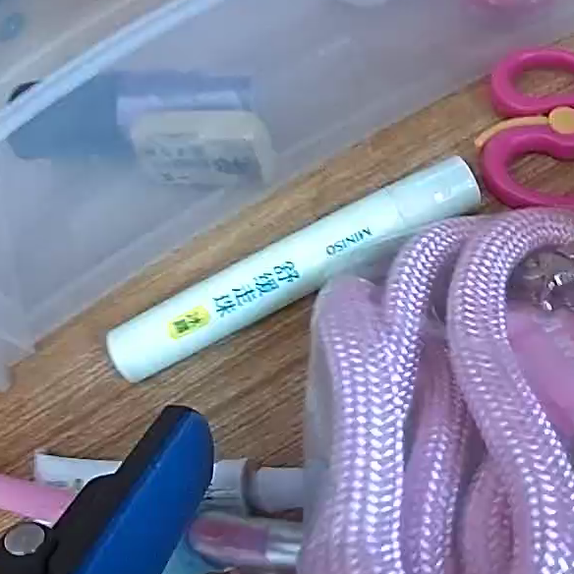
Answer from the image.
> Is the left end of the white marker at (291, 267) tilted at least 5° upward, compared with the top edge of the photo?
No.
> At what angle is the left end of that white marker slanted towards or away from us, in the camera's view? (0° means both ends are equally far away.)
3° away.
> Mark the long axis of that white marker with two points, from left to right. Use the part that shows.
(115, 369) and (470, 169)
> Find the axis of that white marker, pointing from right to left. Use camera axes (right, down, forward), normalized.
(-0.87, 0.49, 0.06)
